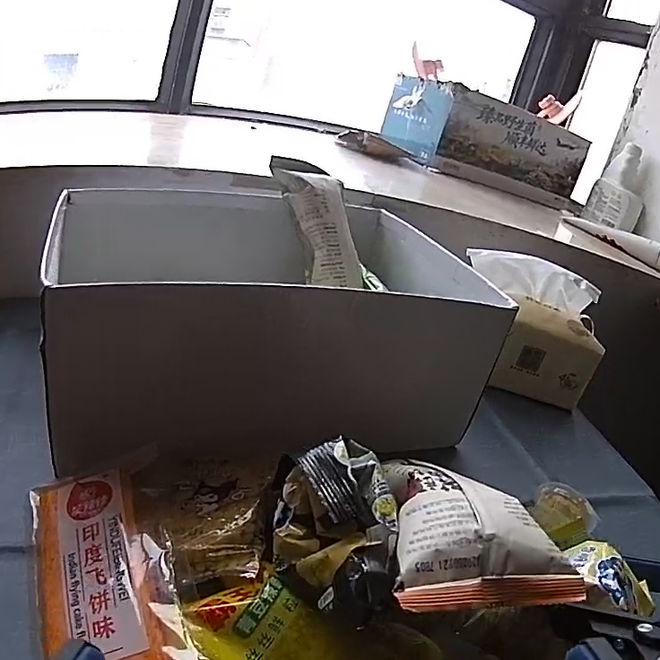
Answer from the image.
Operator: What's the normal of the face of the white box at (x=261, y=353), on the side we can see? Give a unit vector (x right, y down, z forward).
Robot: (0.37, 0.46, -0.80)
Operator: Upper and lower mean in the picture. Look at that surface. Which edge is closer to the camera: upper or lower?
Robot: Upper.
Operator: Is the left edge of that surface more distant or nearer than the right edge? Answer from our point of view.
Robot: Nearer.
